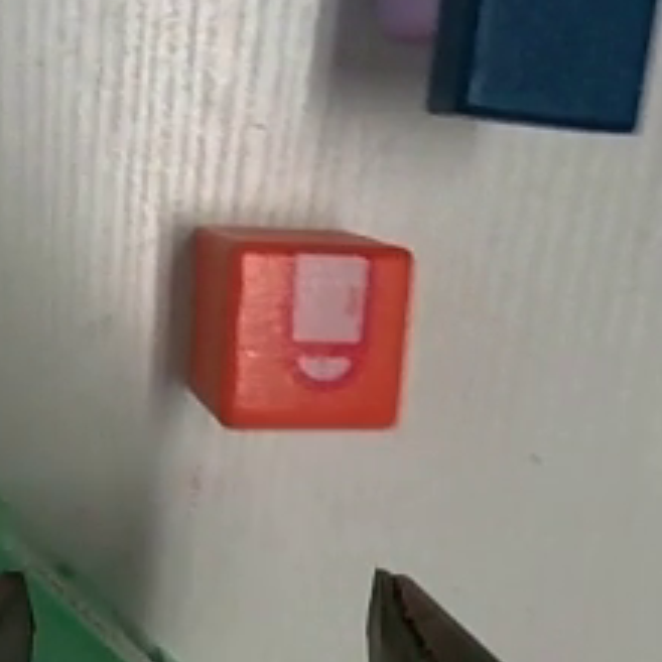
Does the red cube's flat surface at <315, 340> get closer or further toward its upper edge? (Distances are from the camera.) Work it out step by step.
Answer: Normal (right, down, forward): [0.30, 0.14, -0.95]
Result: Closer
